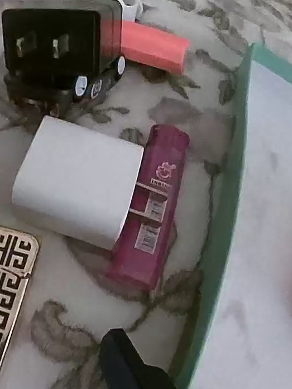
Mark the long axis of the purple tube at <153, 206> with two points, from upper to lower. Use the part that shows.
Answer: <170, 125> and <131, 285>
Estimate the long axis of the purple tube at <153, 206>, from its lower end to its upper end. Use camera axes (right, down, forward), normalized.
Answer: [0.22, -0.82, 0.53]
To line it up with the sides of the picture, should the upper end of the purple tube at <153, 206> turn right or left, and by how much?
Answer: Turn it left by 14°.
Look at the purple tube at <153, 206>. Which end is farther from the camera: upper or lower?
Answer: The upper end.
